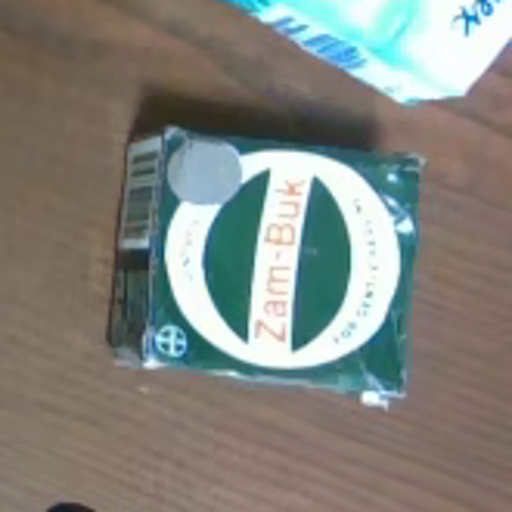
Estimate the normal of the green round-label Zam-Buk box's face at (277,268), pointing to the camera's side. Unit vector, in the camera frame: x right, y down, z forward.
[0.47, 0.00, -0.88]
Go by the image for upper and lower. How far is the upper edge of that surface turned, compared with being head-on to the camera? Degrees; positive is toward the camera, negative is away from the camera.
0
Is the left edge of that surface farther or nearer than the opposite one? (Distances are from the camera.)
nearer
